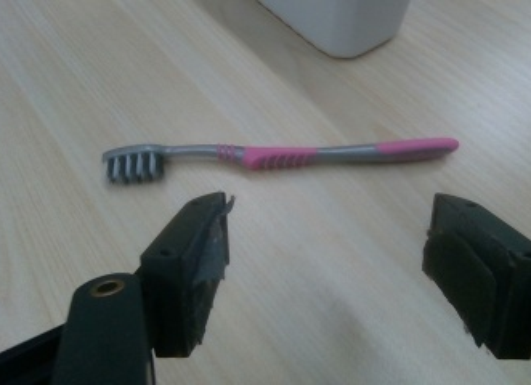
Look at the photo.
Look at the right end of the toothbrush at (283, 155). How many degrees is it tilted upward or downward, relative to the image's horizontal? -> Up by 1 deg.
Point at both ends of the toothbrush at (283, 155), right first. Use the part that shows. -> (457, 152) and (103, 158)
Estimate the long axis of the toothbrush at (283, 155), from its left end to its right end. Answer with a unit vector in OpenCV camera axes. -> (1.00, -0.02, -0.01)
